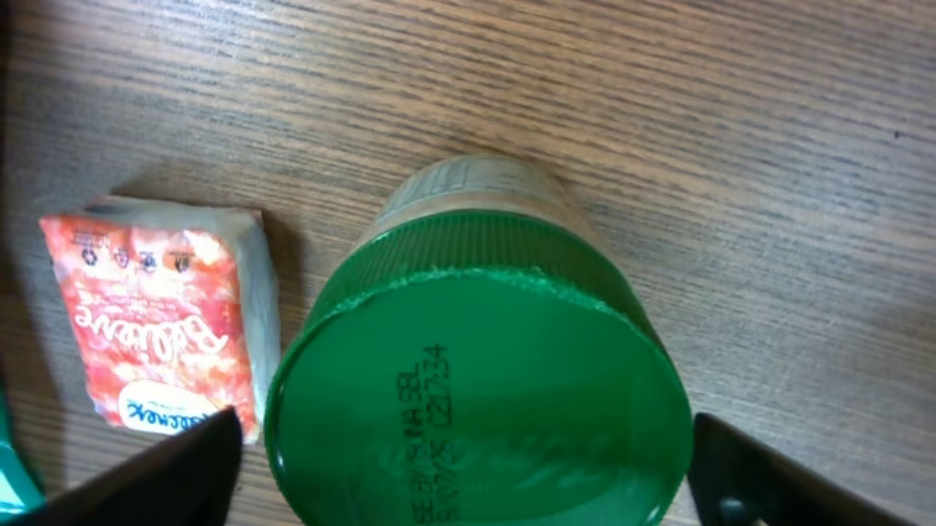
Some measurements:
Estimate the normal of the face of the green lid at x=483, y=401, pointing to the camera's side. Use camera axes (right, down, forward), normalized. x=-0.03, y=0.37, z=-0.93
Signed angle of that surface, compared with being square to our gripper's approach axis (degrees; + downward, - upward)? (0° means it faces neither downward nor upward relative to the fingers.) -3
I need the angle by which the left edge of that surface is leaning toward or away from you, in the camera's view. 0°
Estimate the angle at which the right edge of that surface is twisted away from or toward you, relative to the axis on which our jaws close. 2° toward
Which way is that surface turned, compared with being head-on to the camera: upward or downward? Down
